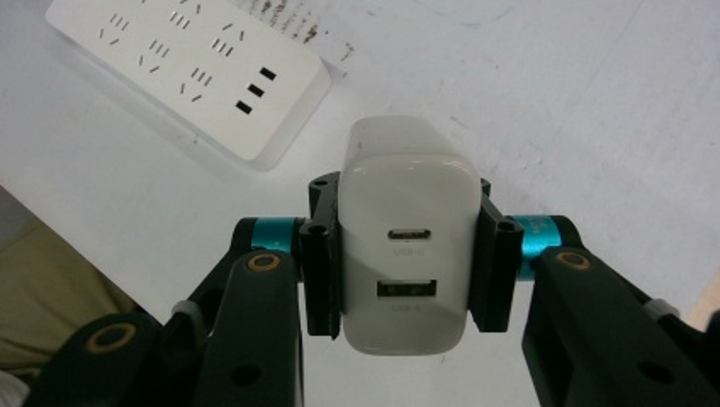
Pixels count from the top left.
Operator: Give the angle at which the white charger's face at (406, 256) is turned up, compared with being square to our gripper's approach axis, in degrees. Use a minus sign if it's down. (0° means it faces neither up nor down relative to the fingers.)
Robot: 0
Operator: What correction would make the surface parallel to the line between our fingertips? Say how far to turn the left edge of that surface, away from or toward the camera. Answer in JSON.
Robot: {"turn": "none", "degrees": 0}
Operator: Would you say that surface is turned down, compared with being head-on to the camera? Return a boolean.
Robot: true
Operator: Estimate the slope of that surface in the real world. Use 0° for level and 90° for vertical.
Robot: 27°
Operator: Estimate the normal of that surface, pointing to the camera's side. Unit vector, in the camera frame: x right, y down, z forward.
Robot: [0.01, 0.31, -0.95]
